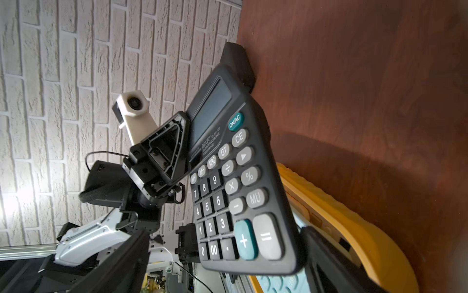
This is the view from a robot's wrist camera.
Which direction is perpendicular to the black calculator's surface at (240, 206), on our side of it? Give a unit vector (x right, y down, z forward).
x=-0.74, y=-0.18, z=-0.65
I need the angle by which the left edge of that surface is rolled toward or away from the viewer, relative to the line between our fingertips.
away from the viewer by 50°
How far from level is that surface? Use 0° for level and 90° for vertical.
20°
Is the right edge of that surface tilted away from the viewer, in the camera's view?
no
